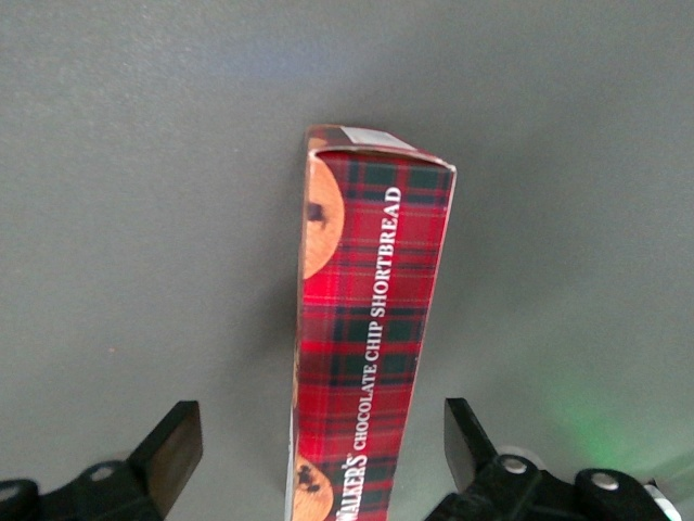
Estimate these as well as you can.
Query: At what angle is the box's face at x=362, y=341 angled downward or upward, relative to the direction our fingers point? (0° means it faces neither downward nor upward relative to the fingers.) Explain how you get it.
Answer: Normal (right, down, forward): x=0.11, y=0.39, z=-0.91
Fingers: x=0.00, y=-0.15, z=0.99
Result: 15° down.
